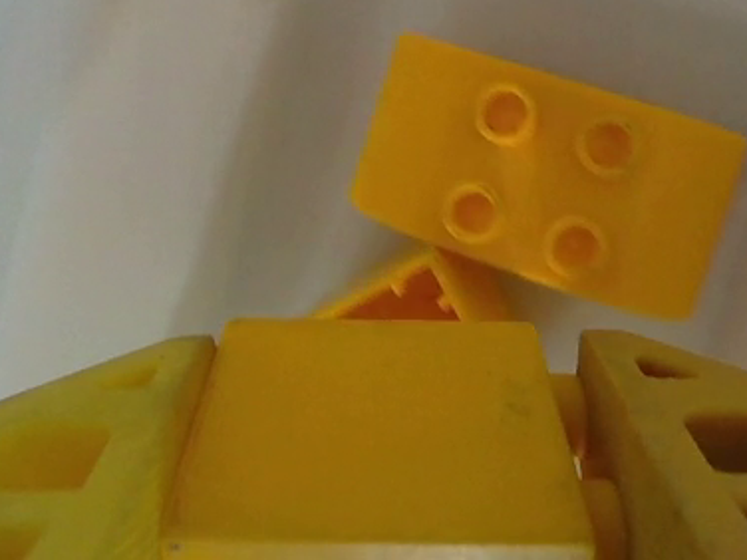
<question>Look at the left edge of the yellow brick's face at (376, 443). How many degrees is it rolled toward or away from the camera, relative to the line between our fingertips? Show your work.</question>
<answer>Normal (right, down, forward): (-0.03, -0.75, -0.66)
Line between the fingertips: (1.00, -0.01, -0.03)
Result: 1 degree away</answer>
